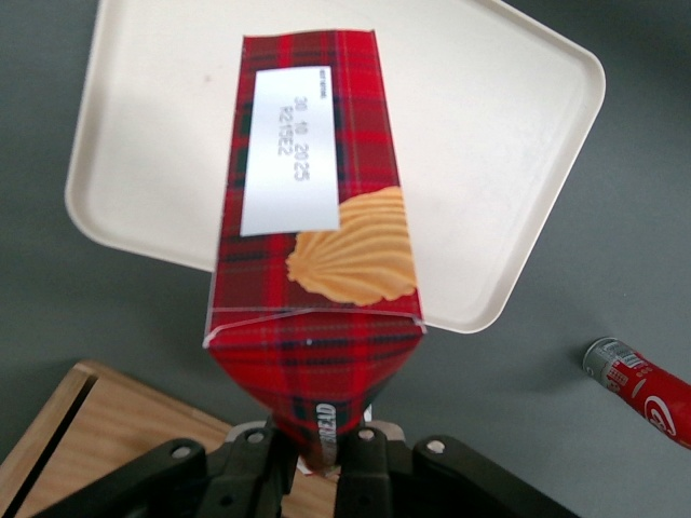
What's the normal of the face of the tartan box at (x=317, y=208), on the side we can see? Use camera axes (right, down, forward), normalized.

[-0.06, -0.48, -0.87]

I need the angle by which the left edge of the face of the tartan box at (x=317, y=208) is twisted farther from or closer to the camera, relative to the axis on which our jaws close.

Farther from the camera by 3 deg

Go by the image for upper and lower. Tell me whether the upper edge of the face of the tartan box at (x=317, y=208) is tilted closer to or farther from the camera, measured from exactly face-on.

Farther from the camera

